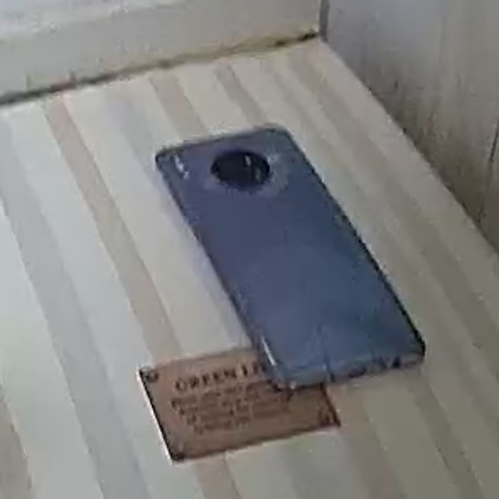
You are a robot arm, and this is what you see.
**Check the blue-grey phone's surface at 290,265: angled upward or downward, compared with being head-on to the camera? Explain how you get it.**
Normal (right, down, forward): [0.02, -0.69, -0.72]
Result: upward

